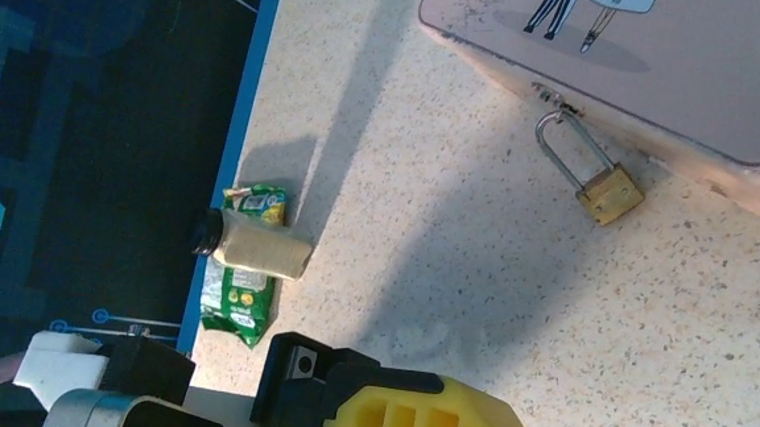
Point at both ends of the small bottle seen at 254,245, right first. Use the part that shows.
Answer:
308,262 and 196,227
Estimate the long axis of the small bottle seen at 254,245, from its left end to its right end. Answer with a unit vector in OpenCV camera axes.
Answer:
[0.72, 0.32, 0.62]
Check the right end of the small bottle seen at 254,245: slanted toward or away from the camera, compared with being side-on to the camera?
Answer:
Away from the camera
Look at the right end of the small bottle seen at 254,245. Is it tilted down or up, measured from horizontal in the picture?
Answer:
Down
